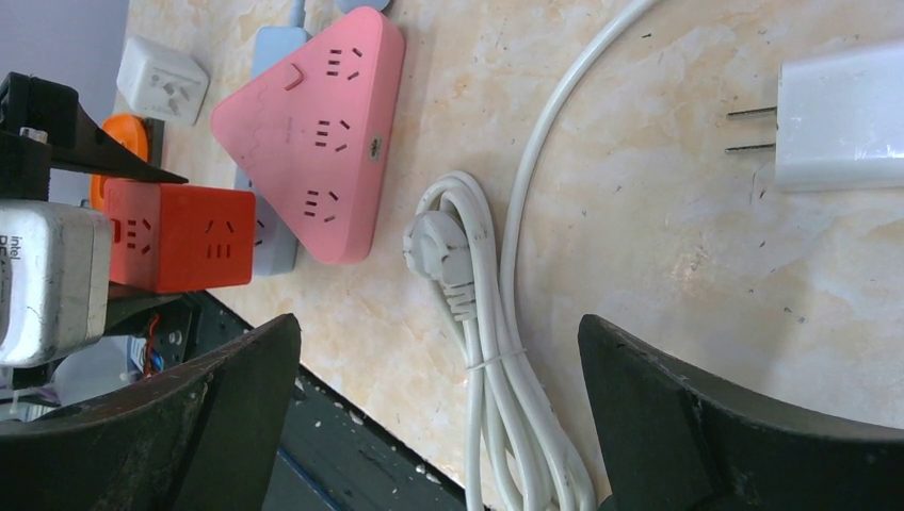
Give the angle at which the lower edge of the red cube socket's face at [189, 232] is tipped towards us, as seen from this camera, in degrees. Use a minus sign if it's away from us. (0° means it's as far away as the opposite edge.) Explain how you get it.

Normal (right, down, forward): x=0.86, y=0.12, z=-0.50
Result: -6

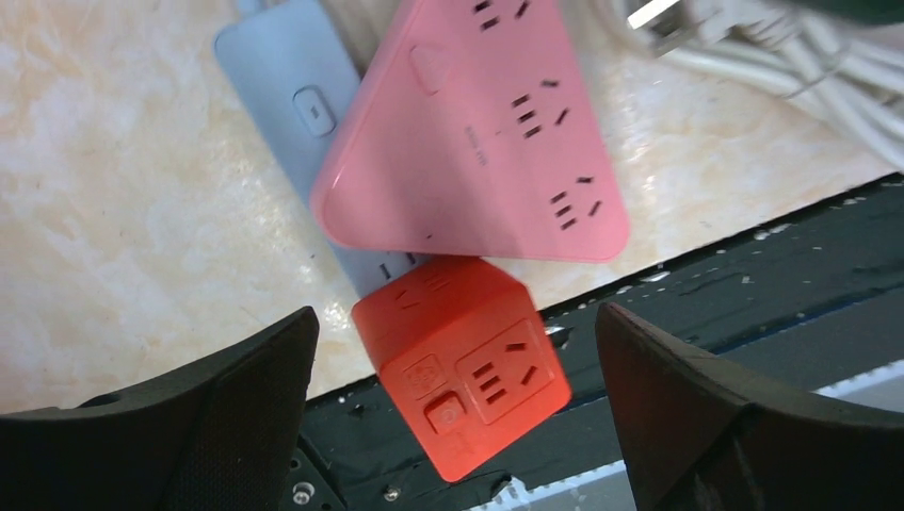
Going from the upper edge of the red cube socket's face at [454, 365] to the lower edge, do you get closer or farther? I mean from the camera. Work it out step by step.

Normal (right, down, forward): x=0.35, y=0.22, z=-0.91
Result: Farther

